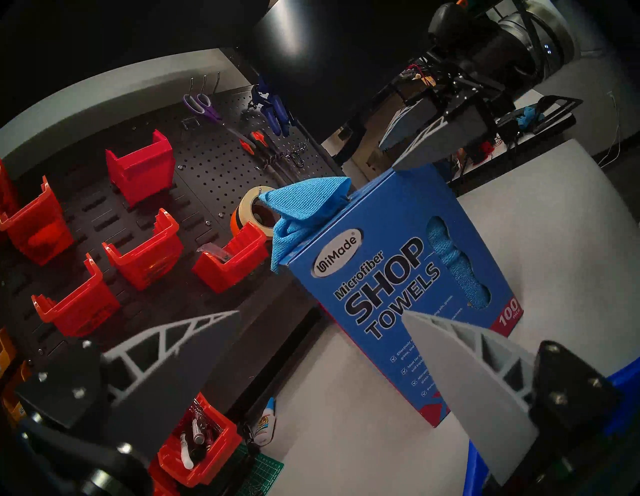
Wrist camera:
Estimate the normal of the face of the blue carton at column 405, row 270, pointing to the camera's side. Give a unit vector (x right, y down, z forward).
[0.21, -0.01, -0.98]
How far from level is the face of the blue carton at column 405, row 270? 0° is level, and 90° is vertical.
89 degrees
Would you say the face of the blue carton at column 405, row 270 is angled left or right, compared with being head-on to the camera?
right
